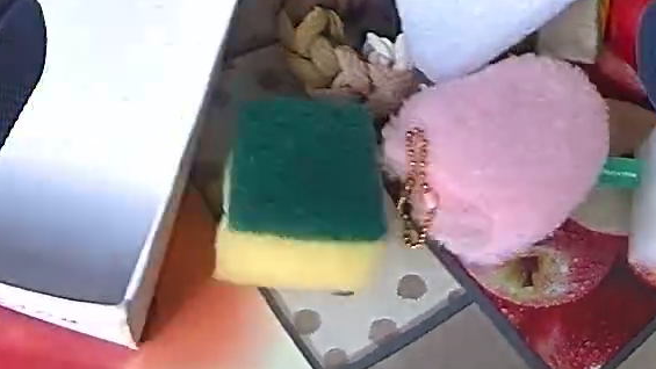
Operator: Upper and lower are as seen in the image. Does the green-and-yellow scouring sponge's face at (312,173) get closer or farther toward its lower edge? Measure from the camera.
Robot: closer
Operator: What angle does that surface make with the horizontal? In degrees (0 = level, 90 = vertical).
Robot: 15°
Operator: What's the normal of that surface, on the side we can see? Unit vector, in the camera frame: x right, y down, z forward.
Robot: [0.10, -0.65, -0.75]
